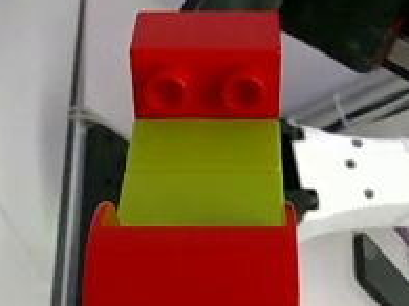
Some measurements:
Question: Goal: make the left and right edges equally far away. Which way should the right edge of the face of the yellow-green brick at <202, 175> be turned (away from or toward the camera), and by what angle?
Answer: 0°

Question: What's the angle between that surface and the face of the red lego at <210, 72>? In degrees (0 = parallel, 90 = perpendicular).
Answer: 66°

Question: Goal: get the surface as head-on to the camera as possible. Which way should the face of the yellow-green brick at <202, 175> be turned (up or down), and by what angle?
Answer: Turn it down by 53°

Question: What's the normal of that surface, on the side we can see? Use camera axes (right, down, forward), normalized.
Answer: (0.00, -0.81, -0.58)

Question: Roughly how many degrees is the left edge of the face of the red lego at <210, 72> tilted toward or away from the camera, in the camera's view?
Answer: Away by 3°

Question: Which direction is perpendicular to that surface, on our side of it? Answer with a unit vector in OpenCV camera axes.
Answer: (-0.06, 0.19, -0.98)

